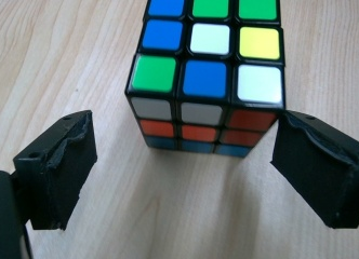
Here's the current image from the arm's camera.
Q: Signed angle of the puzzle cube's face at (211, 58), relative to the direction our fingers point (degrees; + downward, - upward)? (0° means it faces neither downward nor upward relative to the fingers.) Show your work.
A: Normal (right, down, forward): [-0.02, -0.30, -0.95]
Fingers: [-0.04, -0.30, 0.95]
Result: -35
